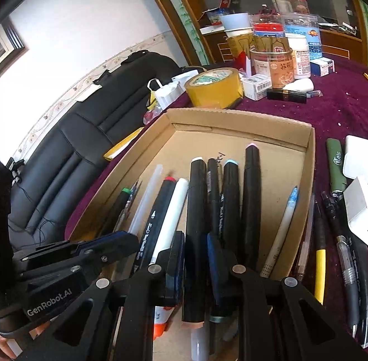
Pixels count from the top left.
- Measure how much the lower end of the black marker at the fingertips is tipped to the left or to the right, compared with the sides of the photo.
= 2 degrees to the left
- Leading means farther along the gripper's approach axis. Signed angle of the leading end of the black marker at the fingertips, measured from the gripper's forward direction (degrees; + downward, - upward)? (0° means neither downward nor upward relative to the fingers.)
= -33
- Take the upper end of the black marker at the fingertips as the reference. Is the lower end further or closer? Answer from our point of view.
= closer
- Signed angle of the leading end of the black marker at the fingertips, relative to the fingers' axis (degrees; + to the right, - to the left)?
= 2
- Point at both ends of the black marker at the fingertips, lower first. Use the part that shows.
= (193, 324) and (198, 157)
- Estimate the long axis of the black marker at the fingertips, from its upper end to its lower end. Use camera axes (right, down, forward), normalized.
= [-0.07, 0.70, -0.71]
